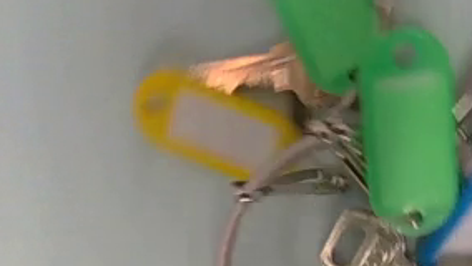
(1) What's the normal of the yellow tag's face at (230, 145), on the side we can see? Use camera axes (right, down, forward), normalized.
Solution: [-0.17, 0.25, -0.95]
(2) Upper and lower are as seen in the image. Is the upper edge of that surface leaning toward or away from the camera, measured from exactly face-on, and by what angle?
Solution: toward the camera by 16°
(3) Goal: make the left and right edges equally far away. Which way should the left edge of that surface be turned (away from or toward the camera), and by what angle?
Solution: turn it toward the camera by 11°
